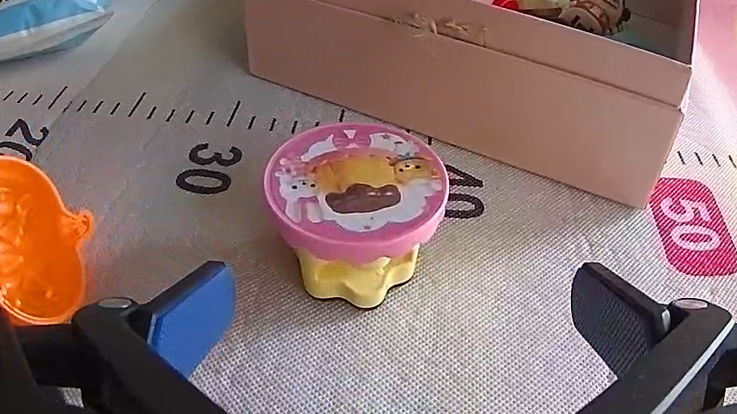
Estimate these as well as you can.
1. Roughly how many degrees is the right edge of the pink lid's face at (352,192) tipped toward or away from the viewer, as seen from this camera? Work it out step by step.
Normal (right, down, forward): (0.02, -0.71, -0.71)
Result: 0°
